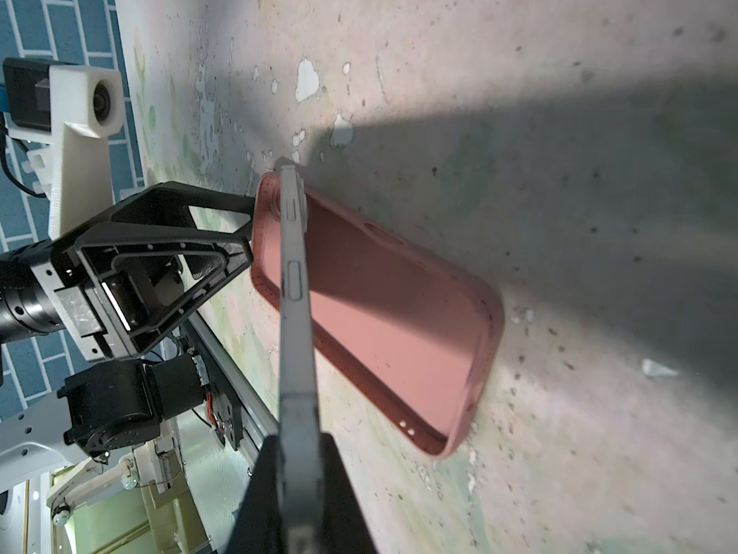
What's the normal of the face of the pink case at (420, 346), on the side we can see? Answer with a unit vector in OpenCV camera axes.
(-0.69, 0.29, -0.66)
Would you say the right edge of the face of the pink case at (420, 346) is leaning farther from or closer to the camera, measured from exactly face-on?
Closer to the camera
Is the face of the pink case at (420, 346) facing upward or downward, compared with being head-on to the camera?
Downward
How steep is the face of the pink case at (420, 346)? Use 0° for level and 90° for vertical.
3°
